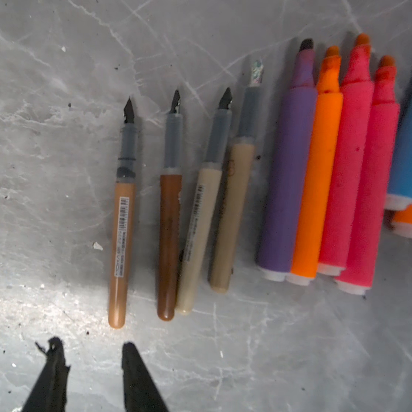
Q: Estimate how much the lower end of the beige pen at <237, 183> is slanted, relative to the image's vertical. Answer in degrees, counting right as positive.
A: -11
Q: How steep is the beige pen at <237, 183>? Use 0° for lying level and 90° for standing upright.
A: 1°
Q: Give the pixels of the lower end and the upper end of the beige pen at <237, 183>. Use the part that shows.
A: <217, 291> and <260, 59>
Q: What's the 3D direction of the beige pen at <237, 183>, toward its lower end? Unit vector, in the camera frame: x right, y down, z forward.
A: (-0.17, 0.99, -0.03)
